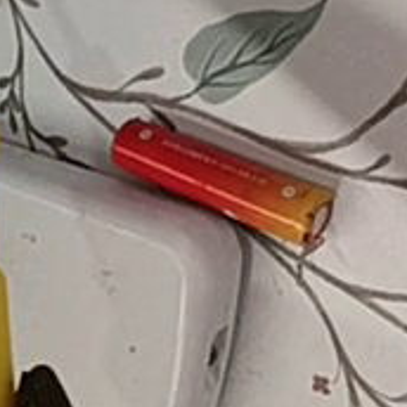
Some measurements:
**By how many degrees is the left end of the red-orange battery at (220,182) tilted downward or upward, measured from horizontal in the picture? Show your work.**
Ends: left (115,136); right (326,226)
Result: Up by 23°.

